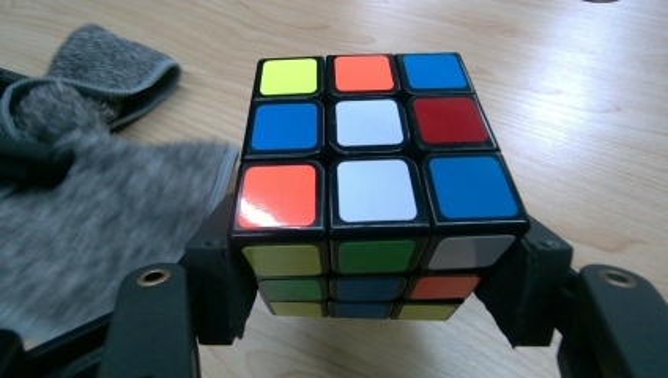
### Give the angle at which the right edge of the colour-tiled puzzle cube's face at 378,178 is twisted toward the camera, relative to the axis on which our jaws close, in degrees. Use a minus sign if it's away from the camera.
3

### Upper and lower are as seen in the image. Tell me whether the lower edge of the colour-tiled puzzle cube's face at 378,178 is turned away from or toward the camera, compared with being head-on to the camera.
toward

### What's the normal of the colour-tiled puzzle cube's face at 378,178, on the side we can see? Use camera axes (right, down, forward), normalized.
(-0.04, -0.54, -0.84)

